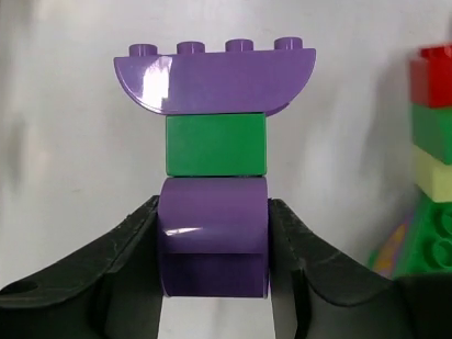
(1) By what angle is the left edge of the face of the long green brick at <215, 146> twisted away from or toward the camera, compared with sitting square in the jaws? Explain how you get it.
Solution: Normal (right, down, forward): x=-0.09, y=0.03, z=-1.00
Line between the fingertips: x=1.00, y=-0.01, z=-0.02
Result: Away from the camera by 4°.
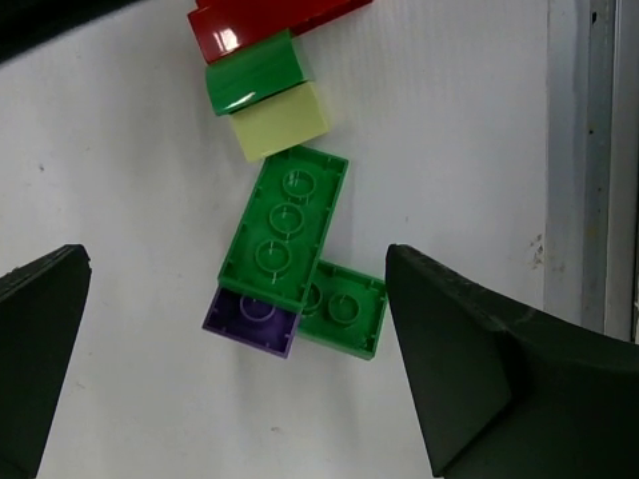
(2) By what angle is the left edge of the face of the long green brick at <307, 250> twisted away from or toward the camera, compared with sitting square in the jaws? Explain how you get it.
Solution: Normal (right, down, forward): x=0.07, y=-0.29, z=-0.96
Line between the fingertips: x=0.99, y=-0.01, z=0.12
Result: Away from the camera by 2°.
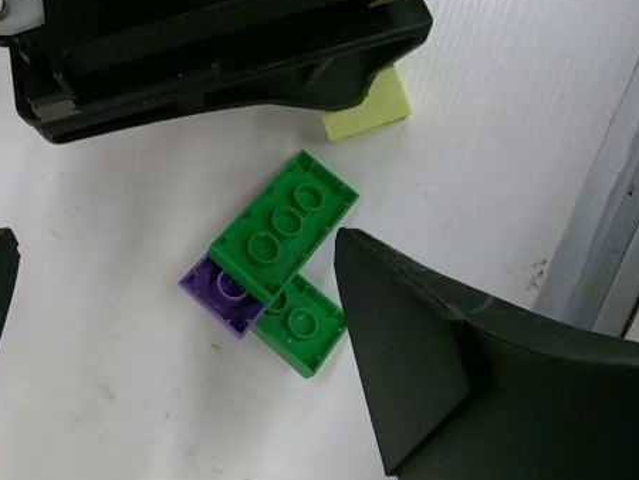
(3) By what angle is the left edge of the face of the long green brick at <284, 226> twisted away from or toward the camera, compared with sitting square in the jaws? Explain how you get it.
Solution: Normal (right, down, forward): x=0.33, y=-0.41, z=-0.85
Line between the fingertips: x=0.98, y=-0.02, z=0.22
Result: Toward the camera by 8°.
